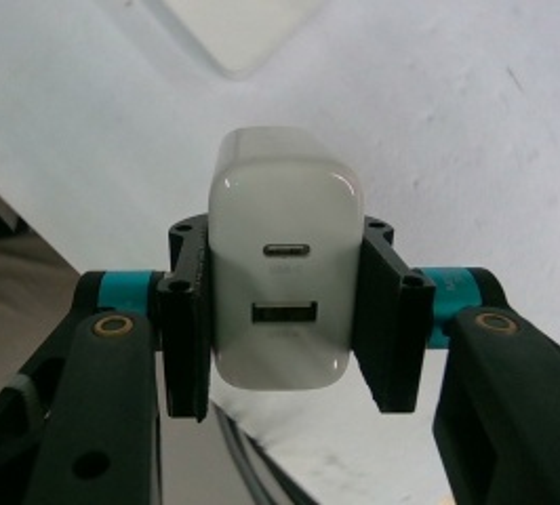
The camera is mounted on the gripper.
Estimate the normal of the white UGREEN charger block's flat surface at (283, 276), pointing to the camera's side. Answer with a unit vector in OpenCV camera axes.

[0.10, 0.31, -0.95]

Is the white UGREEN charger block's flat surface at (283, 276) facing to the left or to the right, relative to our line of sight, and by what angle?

6° right

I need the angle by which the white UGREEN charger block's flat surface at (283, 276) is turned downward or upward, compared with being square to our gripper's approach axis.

0°

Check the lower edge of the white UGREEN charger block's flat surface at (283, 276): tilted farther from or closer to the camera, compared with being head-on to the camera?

Farther

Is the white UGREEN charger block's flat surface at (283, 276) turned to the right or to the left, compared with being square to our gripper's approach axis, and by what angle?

0°

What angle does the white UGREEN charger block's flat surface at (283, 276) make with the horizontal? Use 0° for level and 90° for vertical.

5°

